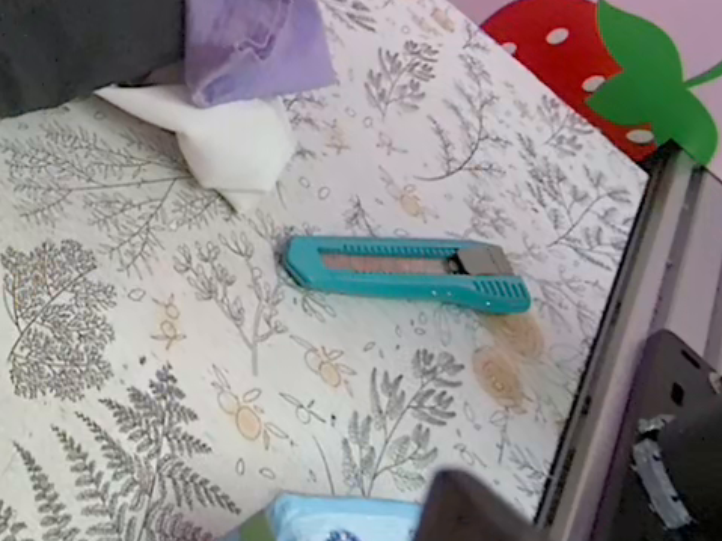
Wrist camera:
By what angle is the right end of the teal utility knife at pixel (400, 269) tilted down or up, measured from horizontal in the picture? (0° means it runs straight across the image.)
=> Down by 5°
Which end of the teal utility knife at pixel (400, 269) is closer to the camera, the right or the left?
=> The left end
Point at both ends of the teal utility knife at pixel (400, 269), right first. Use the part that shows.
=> (528, 280) and (282, 260)
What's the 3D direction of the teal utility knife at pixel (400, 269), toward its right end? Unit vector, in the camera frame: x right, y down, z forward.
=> x=0.73, y=0.01, z=0.68
